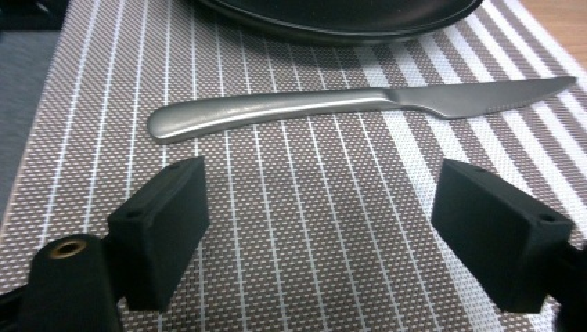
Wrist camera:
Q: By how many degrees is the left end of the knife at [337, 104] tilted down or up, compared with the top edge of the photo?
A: down by 3 deg
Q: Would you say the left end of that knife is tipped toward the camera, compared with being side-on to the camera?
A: yes
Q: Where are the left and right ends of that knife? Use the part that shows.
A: [145, 115] and [574, 92]
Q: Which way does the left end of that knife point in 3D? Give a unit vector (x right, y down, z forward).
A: [-0.98, 0.09, -0.18]
